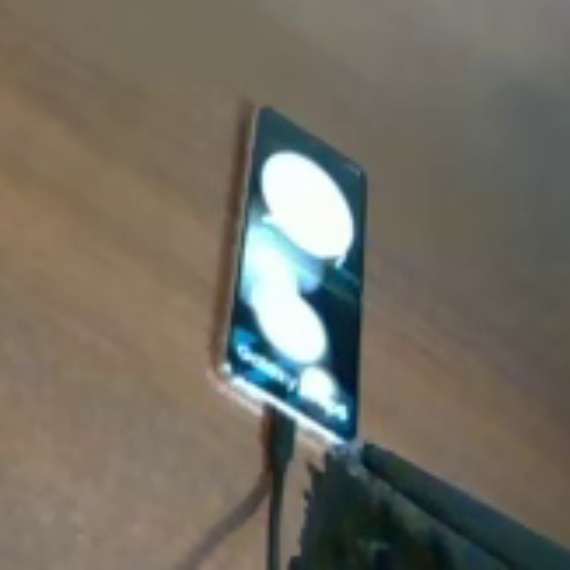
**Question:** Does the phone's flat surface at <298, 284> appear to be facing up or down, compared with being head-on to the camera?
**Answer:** up

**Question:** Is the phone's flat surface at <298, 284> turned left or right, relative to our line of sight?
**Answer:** right

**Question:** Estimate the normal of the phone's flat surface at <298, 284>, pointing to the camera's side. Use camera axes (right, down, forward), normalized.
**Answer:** (0.68, -0.40, -0.61)

